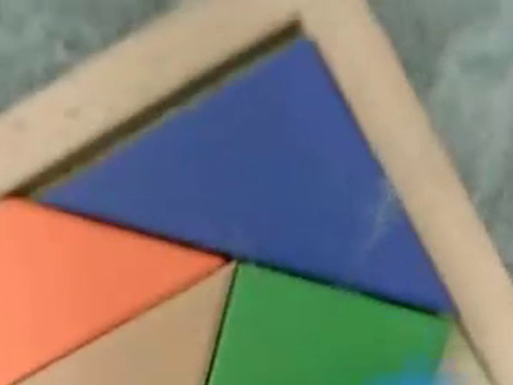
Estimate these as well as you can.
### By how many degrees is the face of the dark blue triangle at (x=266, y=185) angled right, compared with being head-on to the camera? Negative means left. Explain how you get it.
Normal (right, down, forward): x=-0.05, y=-0.13, z=-0.99
Result: -2

